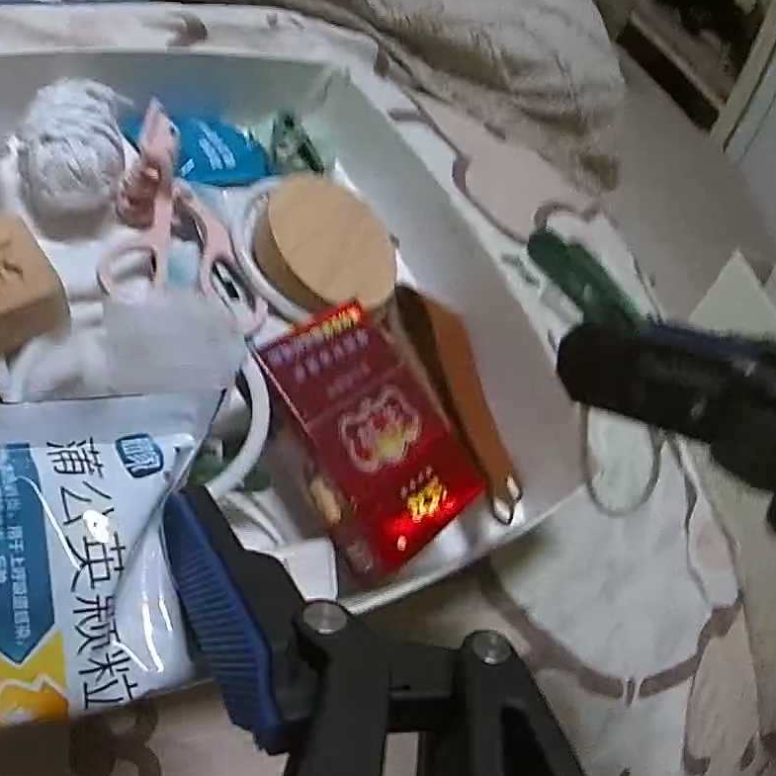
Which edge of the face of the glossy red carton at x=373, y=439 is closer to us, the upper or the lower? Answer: The lower edge
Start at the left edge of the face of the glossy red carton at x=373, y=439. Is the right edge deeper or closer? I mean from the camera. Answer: Deeper
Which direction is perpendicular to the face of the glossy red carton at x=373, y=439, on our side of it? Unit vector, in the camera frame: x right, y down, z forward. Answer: x=0.50, y=-0.46, z=-0.73
